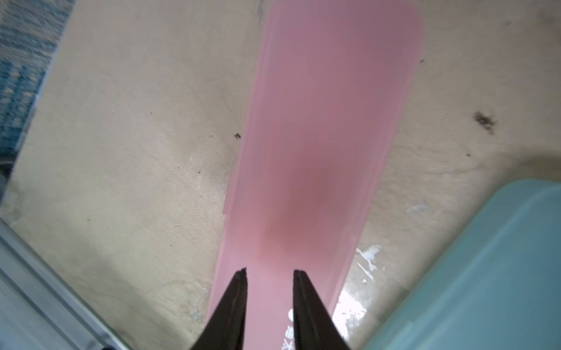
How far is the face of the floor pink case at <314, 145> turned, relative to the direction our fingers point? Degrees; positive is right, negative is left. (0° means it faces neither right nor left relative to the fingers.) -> -11
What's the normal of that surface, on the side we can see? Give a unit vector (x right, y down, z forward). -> x=-0.13, y=0.16, z=-0.98
